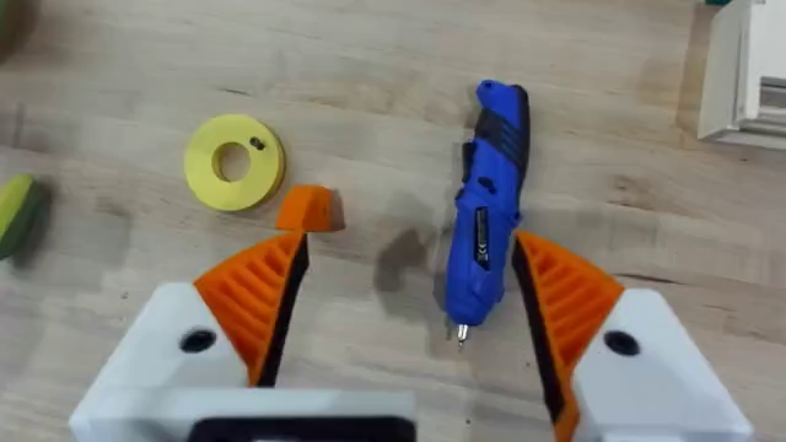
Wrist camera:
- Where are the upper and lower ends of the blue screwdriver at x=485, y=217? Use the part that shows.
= x=508, y=82 and x=463, y=350
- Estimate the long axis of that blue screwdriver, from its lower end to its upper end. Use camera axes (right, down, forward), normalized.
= x=0.18, y=-0.98, z=0.08
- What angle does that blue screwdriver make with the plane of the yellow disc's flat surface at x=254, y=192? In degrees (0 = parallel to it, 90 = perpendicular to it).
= 3 degrees
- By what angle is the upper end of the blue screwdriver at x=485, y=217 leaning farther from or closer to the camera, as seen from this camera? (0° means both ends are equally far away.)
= farther from the camera by 8 degrees
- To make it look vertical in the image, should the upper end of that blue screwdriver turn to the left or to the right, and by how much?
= turn it to the left by 10 degrees
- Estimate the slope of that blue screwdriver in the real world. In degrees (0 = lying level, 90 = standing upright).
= 3 degrees
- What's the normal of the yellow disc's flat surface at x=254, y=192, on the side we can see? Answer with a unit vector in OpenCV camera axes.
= x=-0.11, y=-0.05, z=-0.99
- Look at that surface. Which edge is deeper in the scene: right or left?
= the left edge
